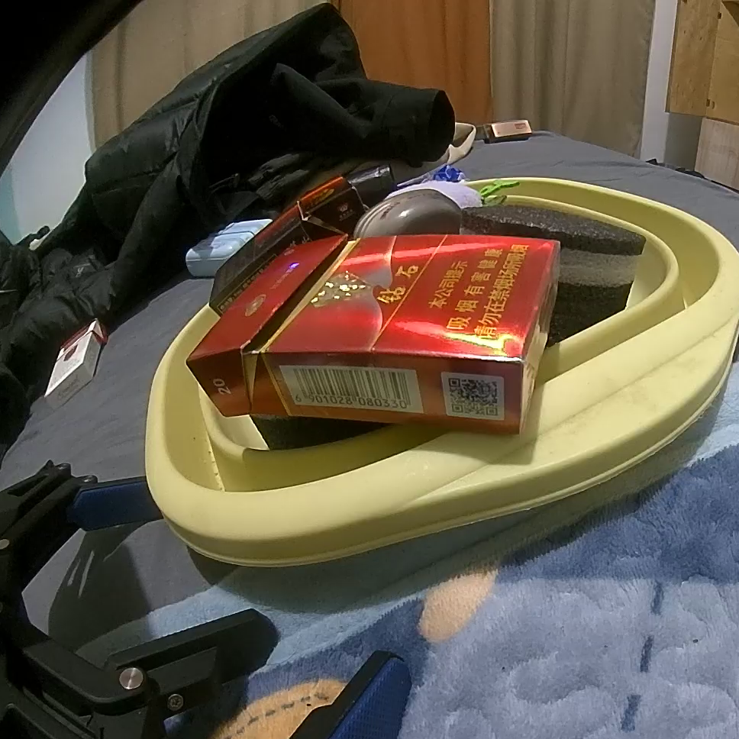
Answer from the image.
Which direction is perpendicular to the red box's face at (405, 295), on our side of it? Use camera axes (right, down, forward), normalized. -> [-0.23, -0.75, -0.62]
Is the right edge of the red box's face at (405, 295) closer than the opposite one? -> yes
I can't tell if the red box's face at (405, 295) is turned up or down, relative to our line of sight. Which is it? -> up
